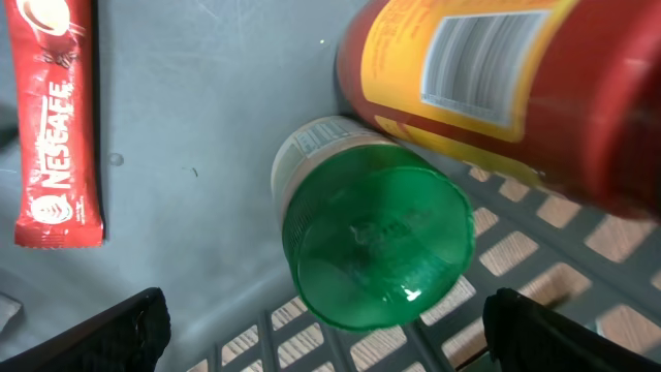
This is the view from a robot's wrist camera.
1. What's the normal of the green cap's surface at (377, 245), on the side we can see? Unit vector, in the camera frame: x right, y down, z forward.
(0.13, 0.25, -0.96)
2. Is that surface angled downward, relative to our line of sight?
yes
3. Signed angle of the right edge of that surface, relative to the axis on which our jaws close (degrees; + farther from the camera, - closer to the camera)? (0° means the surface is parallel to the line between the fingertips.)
8
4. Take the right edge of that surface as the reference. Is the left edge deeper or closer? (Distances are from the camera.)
closer
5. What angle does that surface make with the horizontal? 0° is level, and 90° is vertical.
10 deg
